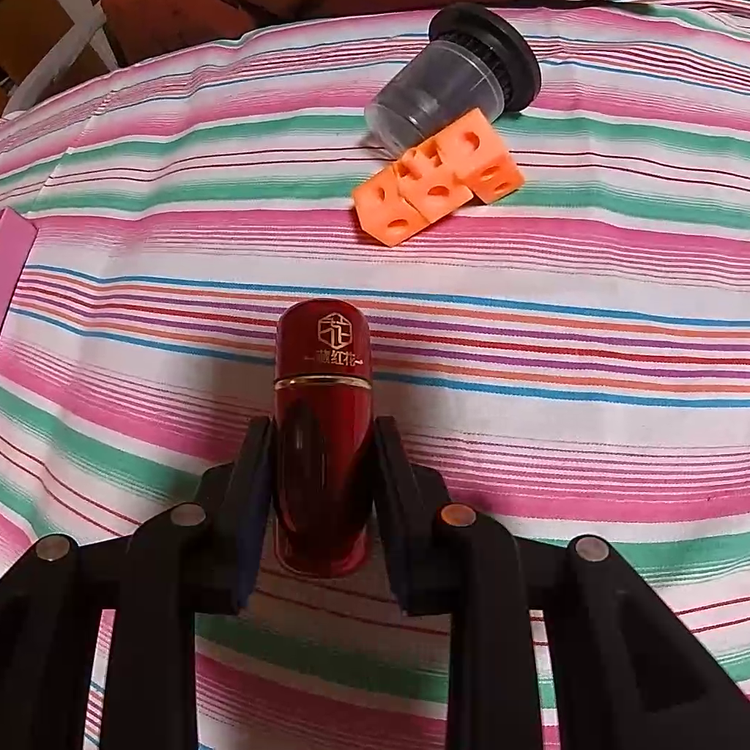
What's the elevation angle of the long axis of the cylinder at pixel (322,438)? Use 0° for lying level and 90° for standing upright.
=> 6°
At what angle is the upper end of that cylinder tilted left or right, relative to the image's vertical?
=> right by 1°
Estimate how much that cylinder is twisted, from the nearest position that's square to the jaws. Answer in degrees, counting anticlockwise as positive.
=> -2
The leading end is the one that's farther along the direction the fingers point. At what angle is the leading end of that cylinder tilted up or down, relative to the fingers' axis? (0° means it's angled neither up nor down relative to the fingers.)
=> up by 53°
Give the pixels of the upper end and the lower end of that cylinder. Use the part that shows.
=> (325,299) and (318,577)
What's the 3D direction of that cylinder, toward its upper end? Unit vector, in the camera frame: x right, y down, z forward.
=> (-0.01, -0.97, 0.23)
